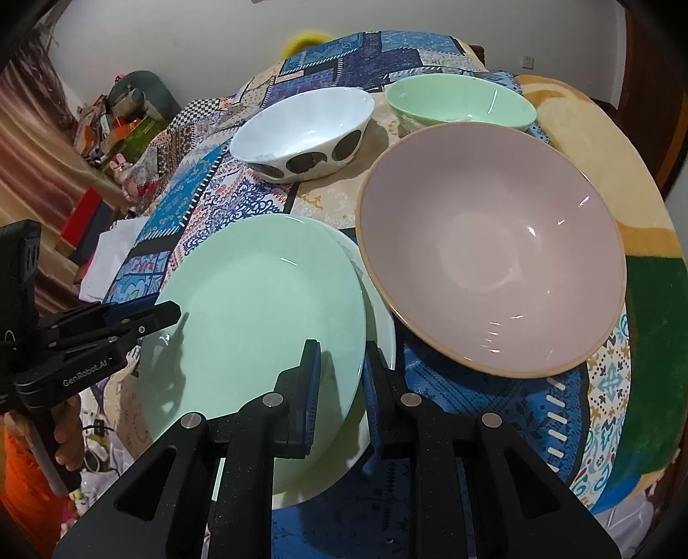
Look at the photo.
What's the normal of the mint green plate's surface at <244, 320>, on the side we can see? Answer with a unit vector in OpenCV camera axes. [-0.29, -0.40, -0.87]
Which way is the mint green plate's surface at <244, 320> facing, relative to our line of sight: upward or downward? up
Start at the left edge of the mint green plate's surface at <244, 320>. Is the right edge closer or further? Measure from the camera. closer
